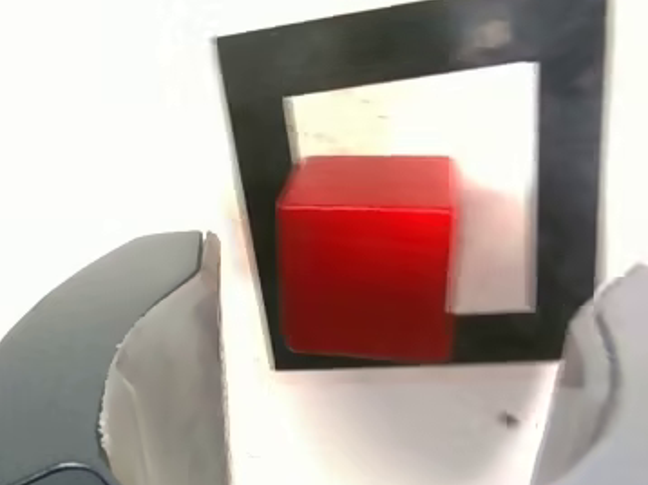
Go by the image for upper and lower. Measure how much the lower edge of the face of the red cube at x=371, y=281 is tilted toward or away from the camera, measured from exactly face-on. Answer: 27° away
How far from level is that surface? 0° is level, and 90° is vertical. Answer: 4°
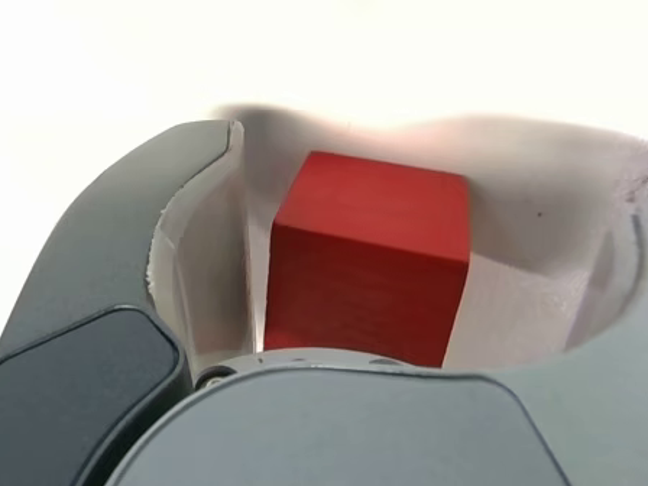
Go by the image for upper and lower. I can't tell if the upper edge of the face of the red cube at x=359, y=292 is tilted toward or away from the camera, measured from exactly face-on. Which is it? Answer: toward
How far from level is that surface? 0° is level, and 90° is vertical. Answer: 7°
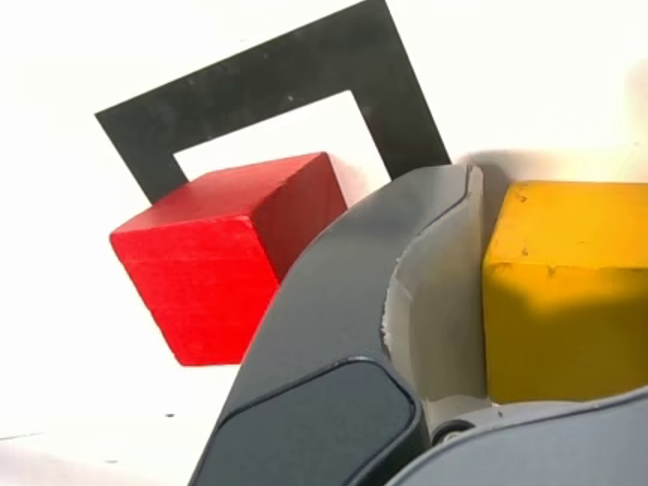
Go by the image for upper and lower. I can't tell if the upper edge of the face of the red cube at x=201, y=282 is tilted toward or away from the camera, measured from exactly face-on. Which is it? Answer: toward
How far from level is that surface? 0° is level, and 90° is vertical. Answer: 1°
